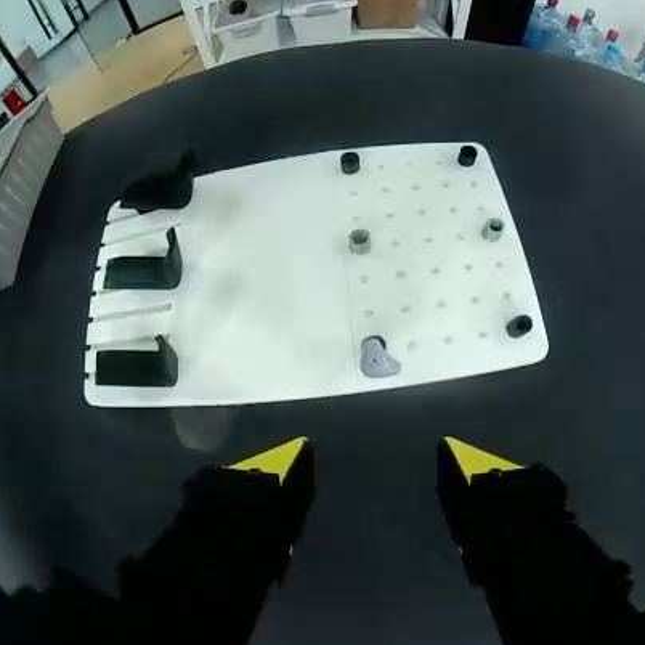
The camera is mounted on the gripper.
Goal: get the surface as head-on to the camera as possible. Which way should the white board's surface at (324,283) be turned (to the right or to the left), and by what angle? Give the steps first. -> Normal (right, down, forward): (-0.14, -0.26, -0.95)
Result: turn it 8° right
